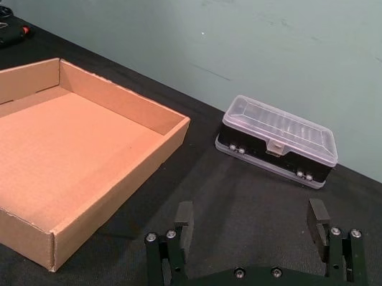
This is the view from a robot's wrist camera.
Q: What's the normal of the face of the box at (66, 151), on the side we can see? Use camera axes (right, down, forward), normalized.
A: [0.24, -0.79, -0.57]
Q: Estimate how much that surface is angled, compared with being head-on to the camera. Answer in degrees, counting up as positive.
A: 51
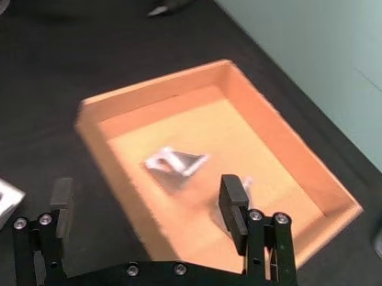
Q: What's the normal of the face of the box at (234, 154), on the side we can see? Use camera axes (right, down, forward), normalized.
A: [0.44, -0.52, -0.73]
